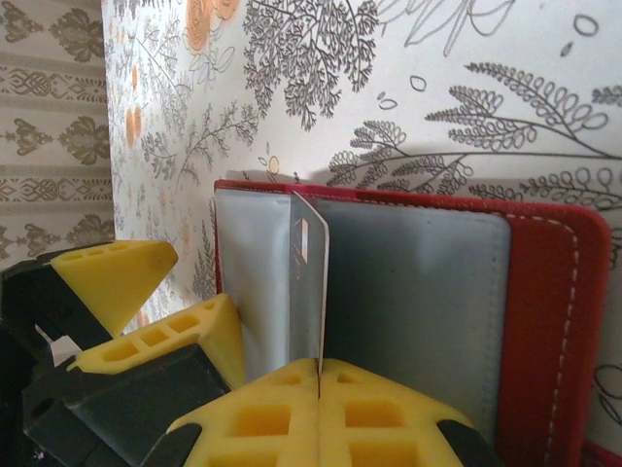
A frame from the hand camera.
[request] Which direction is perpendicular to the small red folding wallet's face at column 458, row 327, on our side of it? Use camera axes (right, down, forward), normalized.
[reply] [-0.78, 0.10, -0.62]
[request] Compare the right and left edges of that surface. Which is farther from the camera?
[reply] Left.
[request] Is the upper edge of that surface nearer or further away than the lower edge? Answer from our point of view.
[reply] Nearer.
